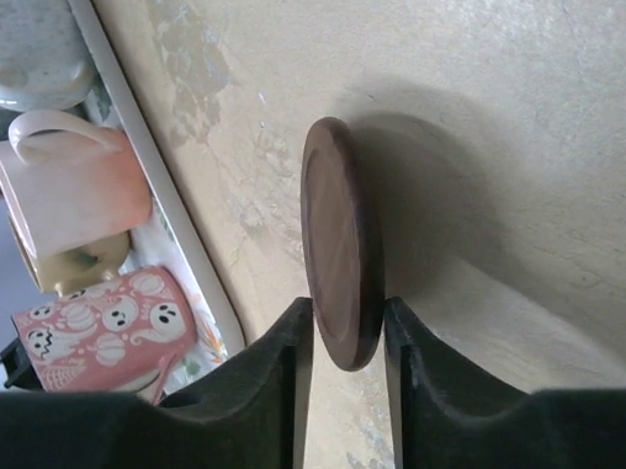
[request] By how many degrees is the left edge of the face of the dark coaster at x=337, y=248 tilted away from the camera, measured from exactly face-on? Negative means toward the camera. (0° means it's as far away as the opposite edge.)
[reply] 72
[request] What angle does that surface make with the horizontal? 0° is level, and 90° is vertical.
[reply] 21°
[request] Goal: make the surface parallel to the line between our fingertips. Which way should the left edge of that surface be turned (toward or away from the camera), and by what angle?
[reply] turn it toward the camera by 69°
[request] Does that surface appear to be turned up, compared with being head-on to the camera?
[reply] no
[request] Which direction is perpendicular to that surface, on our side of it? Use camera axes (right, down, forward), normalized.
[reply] (-0.96, 0.08, -0.27)
